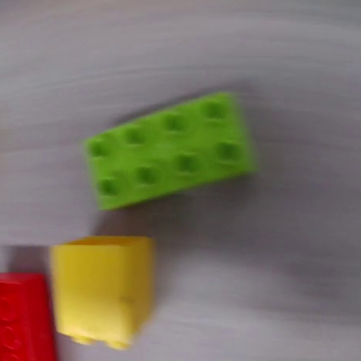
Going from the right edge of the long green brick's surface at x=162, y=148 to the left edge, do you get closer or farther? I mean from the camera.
Farther.
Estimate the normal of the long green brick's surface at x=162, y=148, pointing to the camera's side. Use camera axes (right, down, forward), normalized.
(-0.21, -0.03, -0.98)
